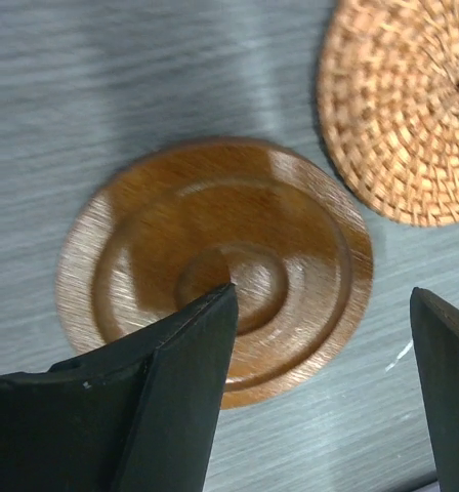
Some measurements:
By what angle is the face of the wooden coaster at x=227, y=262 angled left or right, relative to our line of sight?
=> 6° right
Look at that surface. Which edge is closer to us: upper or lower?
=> upper
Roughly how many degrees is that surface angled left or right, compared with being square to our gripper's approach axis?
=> 19° right
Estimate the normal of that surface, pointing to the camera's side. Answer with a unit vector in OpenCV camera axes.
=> (0.09, 0.40, -0.91)
